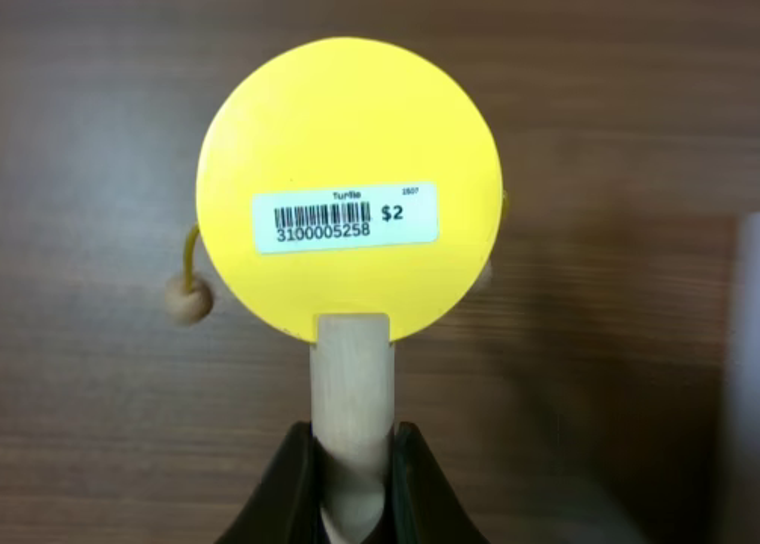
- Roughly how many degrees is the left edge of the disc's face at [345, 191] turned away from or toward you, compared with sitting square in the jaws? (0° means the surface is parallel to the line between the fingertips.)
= Toward me by 1 degree.
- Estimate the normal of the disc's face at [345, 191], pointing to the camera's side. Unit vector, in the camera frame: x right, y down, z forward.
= [0.06, 0.07, -1.00]
